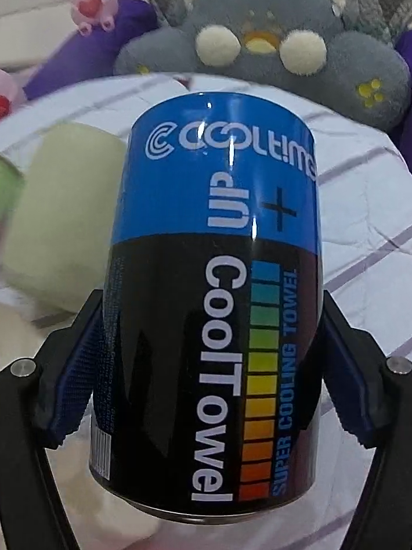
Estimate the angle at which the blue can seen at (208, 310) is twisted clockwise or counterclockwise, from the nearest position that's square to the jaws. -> Clockwise by 3°
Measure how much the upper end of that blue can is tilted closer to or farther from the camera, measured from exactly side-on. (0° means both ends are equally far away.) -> Farther from the camera by 6°
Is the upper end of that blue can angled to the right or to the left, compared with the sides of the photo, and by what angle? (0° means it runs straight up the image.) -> To the right by 2°
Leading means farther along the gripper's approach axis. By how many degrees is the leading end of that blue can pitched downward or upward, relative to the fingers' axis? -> Upward by 54°
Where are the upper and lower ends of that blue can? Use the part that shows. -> (216, 92) and (199, 522)
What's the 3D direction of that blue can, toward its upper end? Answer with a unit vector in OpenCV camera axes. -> x=0.04, y=-0.98, z=0.17
